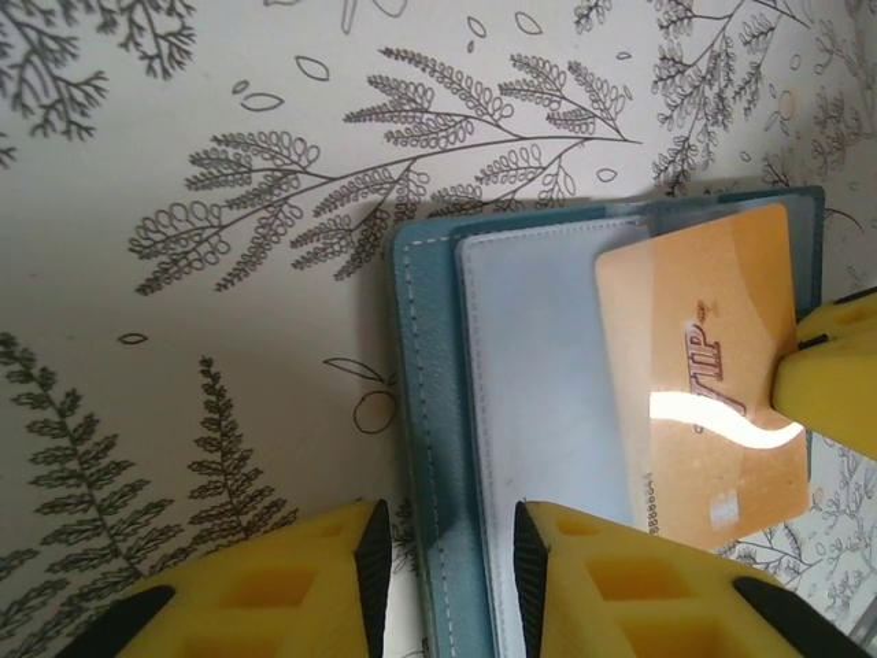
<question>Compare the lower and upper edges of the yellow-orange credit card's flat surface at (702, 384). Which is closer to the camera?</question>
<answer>The upper edge</answer>
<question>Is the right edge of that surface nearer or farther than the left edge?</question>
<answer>Farther</answer>
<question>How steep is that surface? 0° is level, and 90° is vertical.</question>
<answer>12 degrees</answer>
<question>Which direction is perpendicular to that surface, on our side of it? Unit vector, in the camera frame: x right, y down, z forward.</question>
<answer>[0.35, 0.15, -0.92]</answer>
